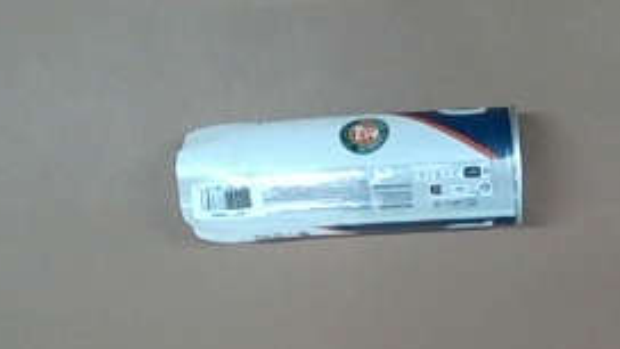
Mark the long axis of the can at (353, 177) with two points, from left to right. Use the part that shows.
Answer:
(178, 191) and (521, 164)
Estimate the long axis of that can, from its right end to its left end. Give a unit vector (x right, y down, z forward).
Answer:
x=-0.97, y=0.09, z=0.21
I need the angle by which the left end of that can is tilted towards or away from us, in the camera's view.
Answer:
away by 10 degrees
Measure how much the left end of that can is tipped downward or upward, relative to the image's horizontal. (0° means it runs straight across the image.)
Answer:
down by 4 degrees
